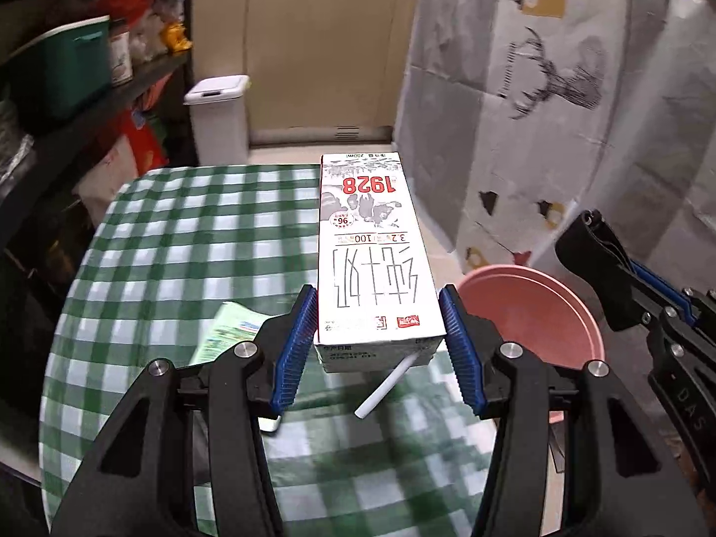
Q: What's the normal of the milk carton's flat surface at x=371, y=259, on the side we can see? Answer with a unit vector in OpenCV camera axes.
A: [0.00, -0.57, -0.82]
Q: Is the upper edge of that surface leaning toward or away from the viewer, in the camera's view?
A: away
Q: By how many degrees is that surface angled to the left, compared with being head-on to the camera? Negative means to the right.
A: -2
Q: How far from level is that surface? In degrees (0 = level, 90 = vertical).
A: 8°
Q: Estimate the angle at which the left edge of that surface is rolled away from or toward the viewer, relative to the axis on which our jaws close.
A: 2° toward
